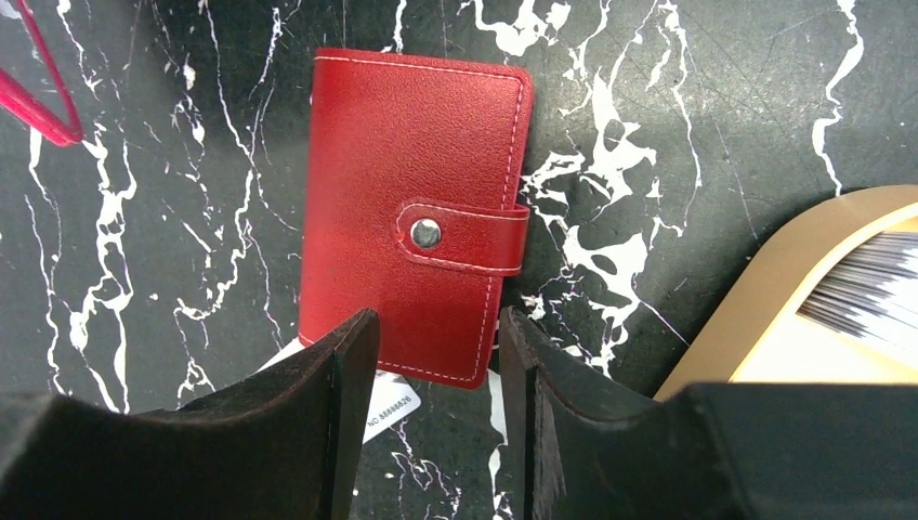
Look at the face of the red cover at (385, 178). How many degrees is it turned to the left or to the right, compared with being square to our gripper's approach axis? 18 deg to the left
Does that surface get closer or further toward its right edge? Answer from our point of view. Closer
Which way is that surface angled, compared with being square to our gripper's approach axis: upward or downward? Upward
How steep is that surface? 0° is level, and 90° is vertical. 2 deg
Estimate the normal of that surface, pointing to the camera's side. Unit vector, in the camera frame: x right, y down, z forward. [-0.24, 0.21, -0.95]
